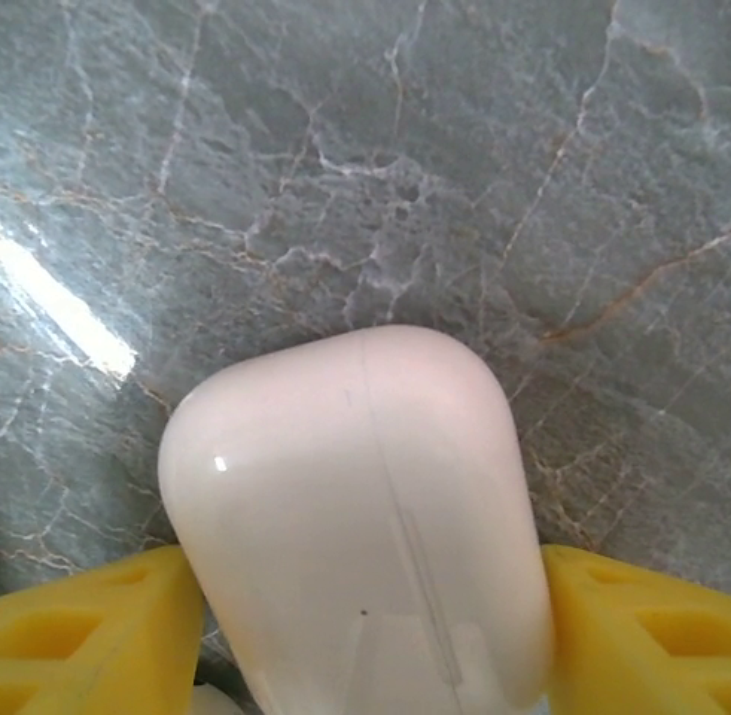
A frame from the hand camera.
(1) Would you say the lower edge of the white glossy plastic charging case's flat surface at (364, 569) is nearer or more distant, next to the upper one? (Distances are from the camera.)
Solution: More distant
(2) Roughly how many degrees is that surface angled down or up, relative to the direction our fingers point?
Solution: Up by 7°
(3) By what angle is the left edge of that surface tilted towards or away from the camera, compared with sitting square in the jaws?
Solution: 0°
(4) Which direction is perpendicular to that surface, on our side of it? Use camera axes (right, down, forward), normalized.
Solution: [0.00, 0.33, -0.94]
